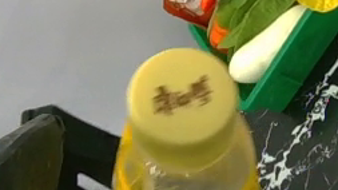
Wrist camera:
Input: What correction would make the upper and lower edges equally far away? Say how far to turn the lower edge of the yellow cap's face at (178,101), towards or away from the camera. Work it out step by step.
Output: Normal (right, down, forward): (-0.01, -0.34, -0.94)
Result: Turn it away from the camera by 19 degrees
